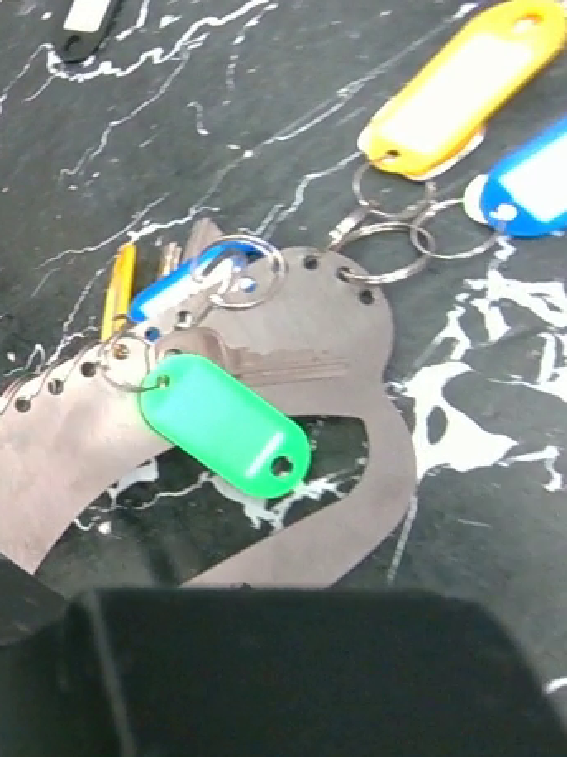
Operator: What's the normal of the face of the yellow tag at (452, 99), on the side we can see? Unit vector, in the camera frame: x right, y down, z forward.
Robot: (-0.21, -0.17, -0.96)
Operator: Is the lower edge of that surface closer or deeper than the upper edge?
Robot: Closer
